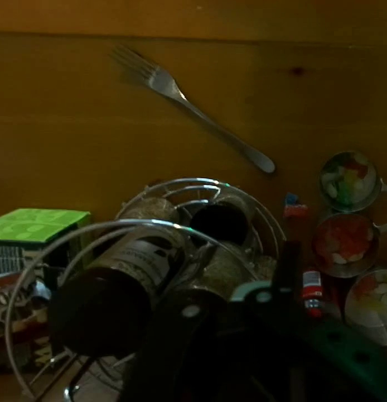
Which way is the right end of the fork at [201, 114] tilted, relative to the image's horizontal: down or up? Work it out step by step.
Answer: Ends: right [273, 171]; left [115, 46]
Result: Down
